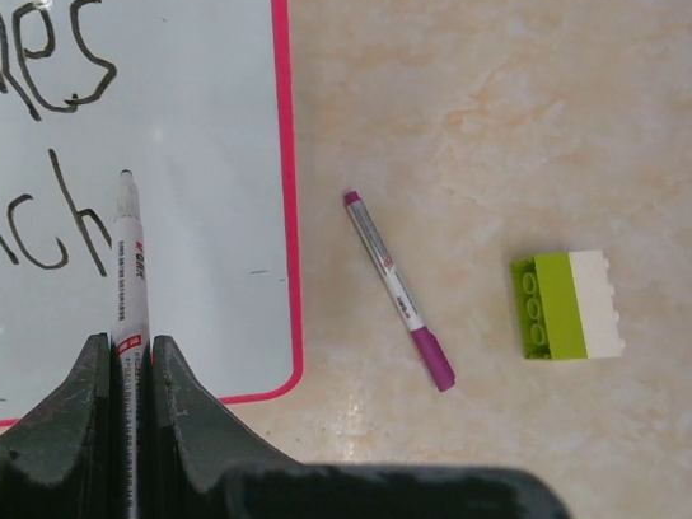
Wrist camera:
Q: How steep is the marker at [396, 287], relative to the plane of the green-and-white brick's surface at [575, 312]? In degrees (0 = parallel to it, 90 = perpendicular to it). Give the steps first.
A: Ends: upper [346, 192]; lower [449, 389]
Axis, lower to upper (right, down, forward): [-0.44, -0.90, 0.08]
Other normal: [0.20, -0.17, -0.97]
Result: 1°
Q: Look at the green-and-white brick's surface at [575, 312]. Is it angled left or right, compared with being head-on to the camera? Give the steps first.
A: Normal (right, down, forward): [0.20, -0.17, -0.97]
Result: right
